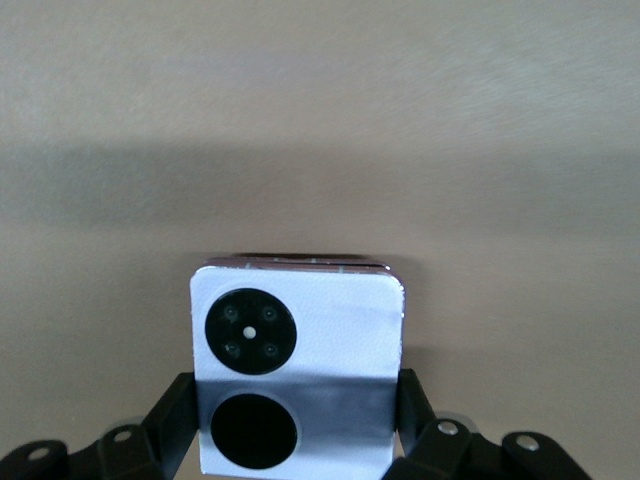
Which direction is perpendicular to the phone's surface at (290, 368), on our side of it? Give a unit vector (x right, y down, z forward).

(-0.04, 0.18, -0.98)

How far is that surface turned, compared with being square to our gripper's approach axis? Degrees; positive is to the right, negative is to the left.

-2

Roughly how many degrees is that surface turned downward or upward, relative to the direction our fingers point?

Down by 4°

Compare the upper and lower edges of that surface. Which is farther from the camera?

Lower

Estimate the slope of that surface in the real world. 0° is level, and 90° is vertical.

4°

